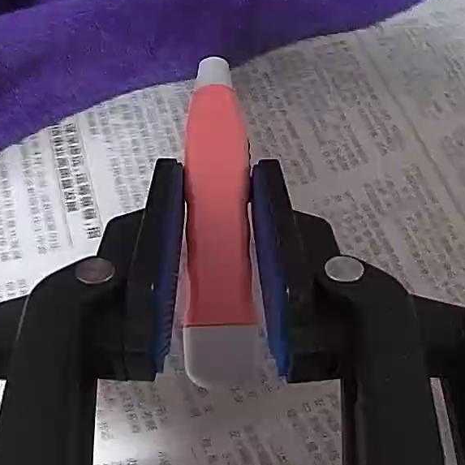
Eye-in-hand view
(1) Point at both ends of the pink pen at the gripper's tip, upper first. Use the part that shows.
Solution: (213, 57) and (219, 388)
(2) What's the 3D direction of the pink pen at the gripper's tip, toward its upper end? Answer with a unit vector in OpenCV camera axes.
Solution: (-0.03, -0.99, 0.16)
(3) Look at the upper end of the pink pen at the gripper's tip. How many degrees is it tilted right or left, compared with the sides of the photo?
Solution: 1° left
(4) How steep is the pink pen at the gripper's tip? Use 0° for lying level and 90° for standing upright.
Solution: 7°
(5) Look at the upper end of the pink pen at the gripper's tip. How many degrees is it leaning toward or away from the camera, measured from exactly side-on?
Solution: 12° away
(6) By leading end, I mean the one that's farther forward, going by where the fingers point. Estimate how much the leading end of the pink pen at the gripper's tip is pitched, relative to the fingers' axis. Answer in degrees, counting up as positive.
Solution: 44
